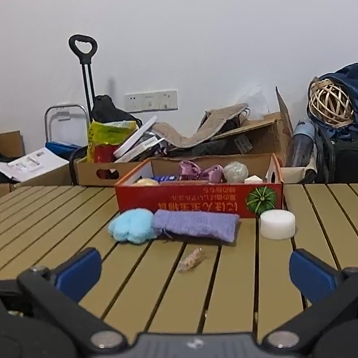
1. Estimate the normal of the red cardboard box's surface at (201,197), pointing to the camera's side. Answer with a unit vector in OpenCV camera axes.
[-0.21, 0.35, -0.91]
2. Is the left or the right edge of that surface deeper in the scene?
Left
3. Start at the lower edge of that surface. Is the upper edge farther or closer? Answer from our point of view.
Closer
